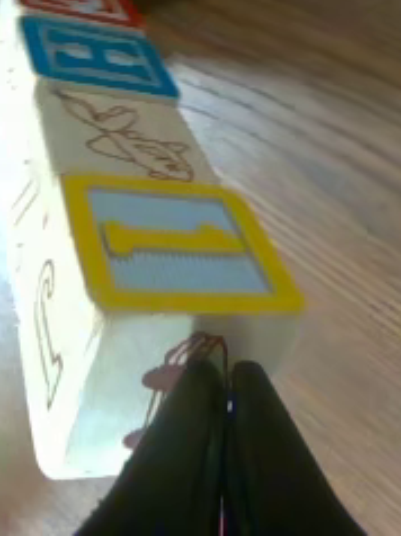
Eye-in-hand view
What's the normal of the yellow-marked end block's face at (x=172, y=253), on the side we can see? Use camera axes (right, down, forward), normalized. (0.22, -0.75, -0.62)
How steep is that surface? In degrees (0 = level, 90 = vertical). 85°
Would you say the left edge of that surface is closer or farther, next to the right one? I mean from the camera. closer
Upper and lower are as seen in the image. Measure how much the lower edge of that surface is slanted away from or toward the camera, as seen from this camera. 51° toward the camera
